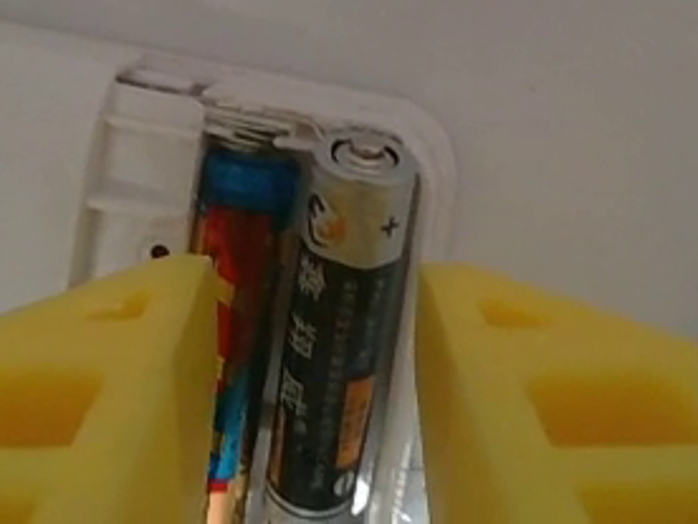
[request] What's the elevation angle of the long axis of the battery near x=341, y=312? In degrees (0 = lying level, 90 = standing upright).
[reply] 5°
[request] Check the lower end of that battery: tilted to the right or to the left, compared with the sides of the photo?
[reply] Left
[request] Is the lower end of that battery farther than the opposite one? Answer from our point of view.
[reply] Yes
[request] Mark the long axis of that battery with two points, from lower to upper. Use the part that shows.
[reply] x=302, y=517 and x=375, y=131
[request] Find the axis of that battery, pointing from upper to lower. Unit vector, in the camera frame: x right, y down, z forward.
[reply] [-0.18, 0.90, 0.41]
